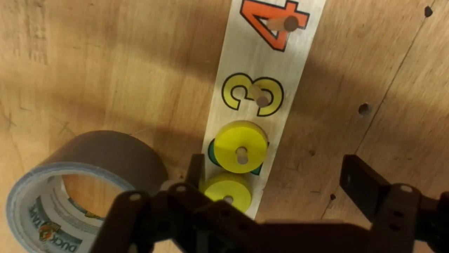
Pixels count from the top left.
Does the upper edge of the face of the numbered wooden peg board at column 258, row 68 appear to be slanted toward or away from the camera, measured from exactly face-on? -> Toward.
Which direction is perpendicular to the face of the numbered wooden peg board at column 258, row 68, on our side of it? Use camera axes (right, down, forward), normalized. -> [0.01, 0.37, -0.93]
